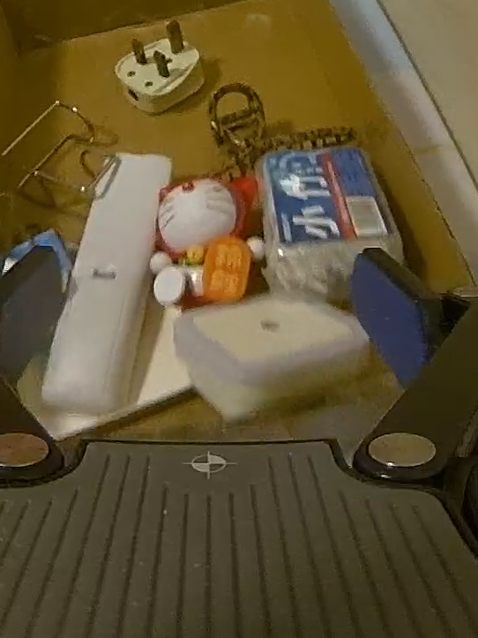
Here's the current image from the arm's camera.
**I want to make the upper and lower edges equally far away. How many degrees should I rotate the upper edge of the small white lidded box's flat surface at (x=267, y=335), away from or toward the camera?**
Turn it 58 degrees toward the camera.

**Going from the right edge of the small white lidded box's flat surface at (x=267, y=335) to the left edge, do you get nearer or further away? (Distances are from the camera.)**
Further away.

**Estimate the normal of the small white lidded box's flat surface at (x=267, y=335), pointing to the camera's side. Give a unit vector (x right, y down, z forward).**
x=-0.10, y=-0.86, z=-0.50

